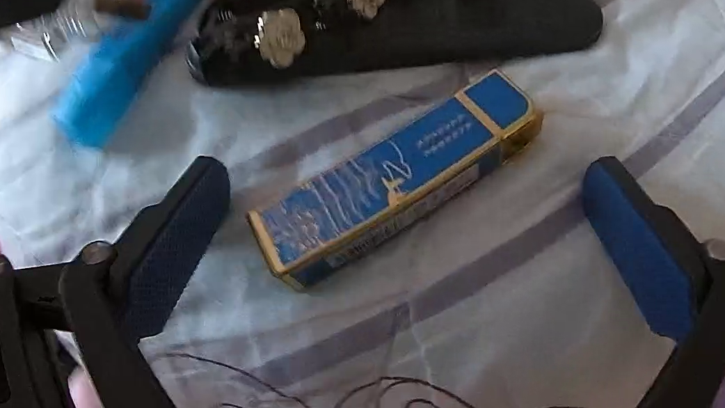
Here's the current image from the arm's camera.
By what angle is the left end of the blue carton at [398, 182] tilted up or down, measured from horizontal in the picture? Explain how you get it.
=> Ends: left [264, 261]; right [528, 93]
Result: down by 33 degrees
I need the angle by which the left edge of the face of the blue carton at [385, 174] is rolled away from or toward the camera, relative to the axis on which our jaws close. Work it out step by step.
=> Normal (right, down, forward): [-0.17, -0.36, -0.92]
Line between the fingertips: [1.00, 0.02, -0.09]
Result: away by 6 degrees
